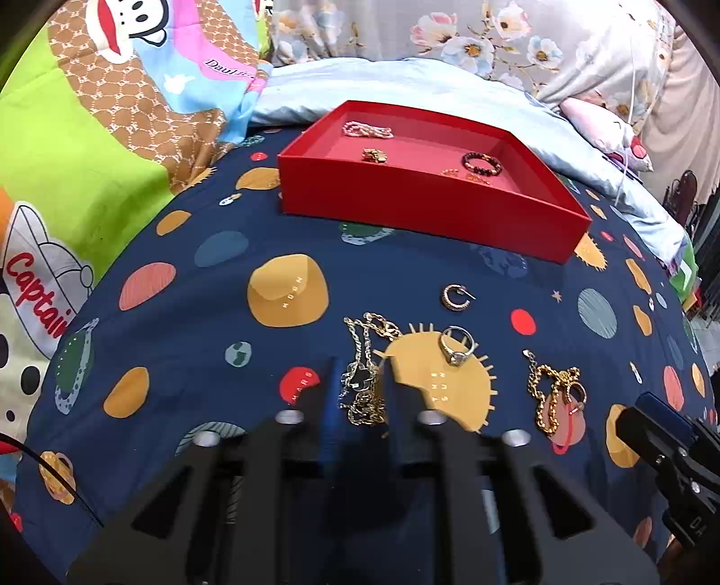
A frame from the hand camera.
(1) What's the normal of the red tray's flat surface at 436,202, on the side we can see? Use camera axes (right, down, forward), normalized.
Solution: [-0.15, 0.76, -0.63]
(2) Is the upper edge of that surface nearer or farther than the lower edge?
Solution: nearer
